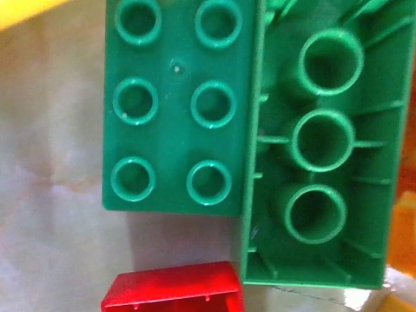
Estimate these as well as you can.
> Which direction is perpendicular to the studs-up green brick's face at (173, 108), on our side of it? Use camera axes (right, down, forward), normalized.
[0.01, 0.00, -1.00]
